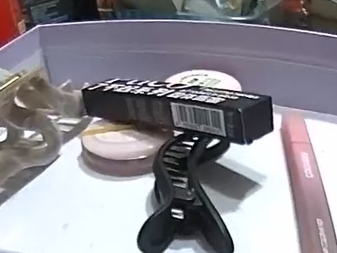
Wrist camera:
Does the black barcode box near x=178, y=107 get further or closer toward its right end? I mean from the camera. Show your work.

Ends: right x=273, y=124; left x=82, y=96
Axis, left to right (right, down, forward): [0.72, 0.13, -0.68]
Result: Closer

